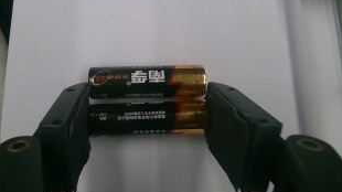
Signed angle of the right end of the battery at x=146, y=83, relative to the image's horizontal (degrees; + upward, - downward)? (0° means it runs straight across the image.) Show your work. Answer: Ends: right x=205, y=81; left x=88, y=84
Result: 2
